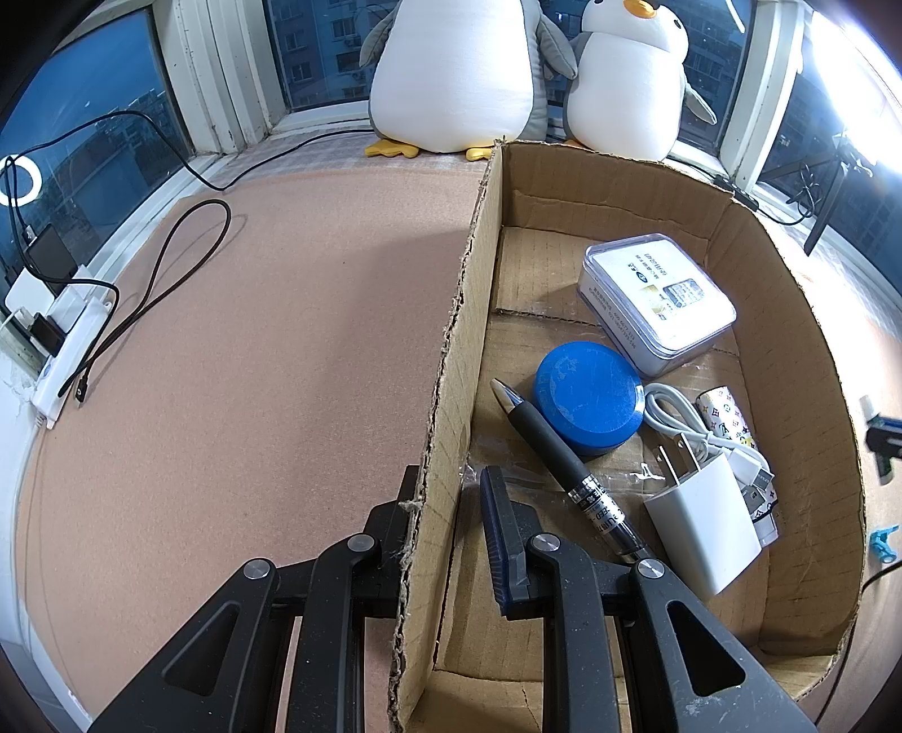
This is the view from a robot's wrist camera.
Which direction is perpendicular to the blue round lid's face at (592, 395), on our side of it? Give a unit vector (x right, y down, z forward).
x=-0.01, y=-0.52, z=-0.85
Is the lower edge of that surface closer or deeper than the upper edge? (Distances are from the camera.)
Closer
